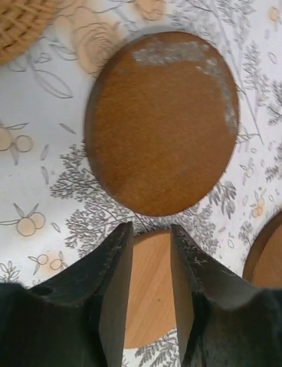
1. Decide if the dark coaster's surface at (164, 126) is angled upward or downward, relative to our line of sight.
Downward.
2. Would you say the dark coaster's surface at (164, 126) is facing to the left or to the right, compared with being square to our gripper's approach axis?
To the right.
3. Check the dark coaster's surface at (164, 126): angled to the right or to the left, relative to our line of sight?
To the right.
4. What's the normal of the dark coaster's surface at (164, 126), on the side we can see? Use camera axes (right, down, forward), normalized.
x=0.53, y=0.27, z=-0.80
